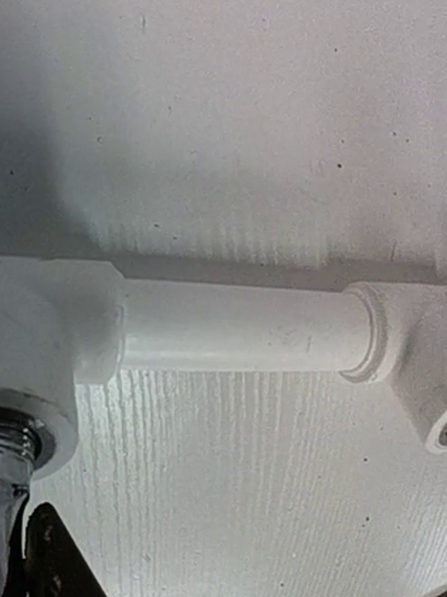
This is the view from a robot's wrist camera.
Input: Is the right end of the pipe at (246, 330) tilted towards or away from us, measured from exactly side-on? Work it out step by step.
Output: Ends: right (371, 336); left (122, 322)
Axis, left to right (right, down, forward): (0.88, 0.07, 0.47)
Result: away
